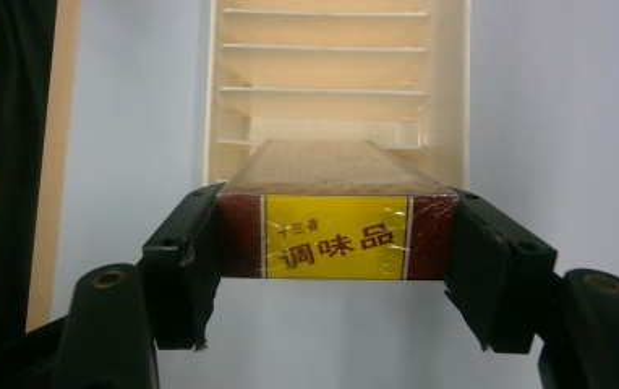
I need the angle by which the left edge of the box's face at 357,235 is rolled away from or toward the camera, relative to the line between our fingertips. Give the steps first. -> Normal (right, down, forward): [0.05, 0.29, -0.96]
Line between the fingertips: [1.00, 0.01, 0.05]
Result: 0°.
